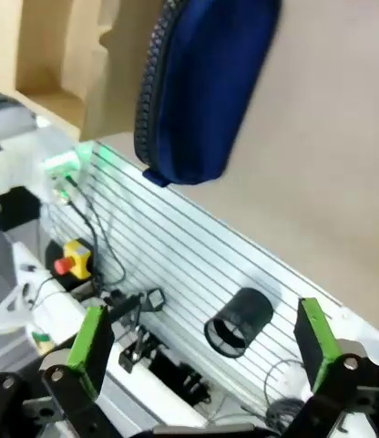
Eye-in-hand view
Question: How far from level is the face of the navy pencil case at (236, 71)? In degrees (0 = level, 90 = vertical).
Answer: 68°

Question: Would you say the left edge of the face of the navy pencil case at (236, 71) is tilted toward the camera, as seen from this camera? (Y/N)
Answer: Y

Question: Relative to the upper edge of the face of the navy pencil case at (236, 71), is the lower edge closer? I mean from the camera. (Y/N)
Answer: N

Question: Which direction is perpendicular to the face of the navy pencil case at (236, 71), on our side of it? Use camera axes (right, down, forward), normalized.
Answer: (0.44, 0.67, -0.60)

